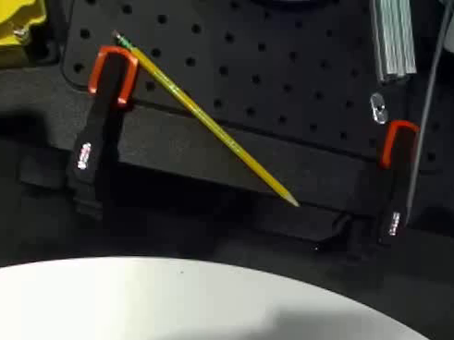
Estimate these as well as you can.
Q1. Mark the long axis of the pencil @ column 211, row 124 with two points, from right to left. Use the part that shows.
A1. column 297, row 207 and column 113, row 32

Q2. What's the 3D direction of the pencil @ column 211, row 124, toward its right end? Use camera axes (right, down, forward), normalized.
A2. (0.74, 0.68, 0.02)

